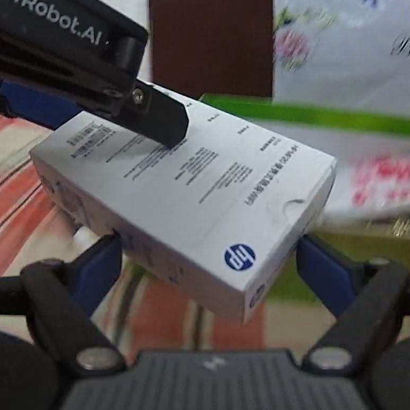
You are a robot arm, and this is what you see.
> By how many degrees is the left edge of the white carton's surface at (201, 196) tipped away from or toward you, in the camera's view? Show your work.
Normal (right, down, forward): [-0.06, -0.60, -0.80]
Result: 5° away from me
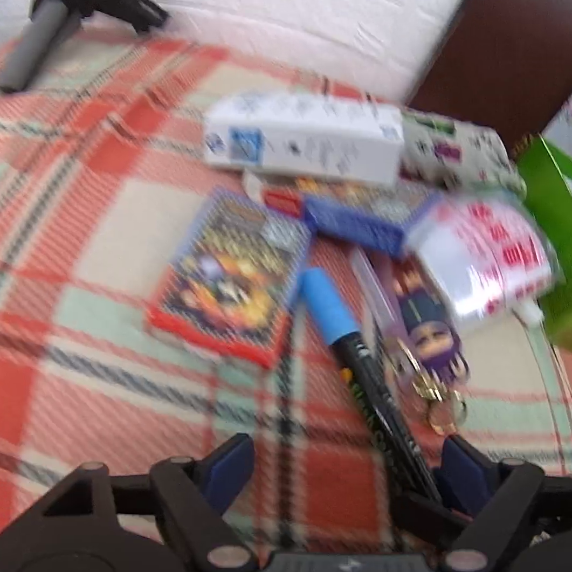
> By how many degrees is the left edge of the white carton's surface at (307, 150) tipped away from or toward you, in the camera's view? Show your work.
Normal (right, down, forward): [-0.19, 0.59, -0.78]
Result: 10° away from me
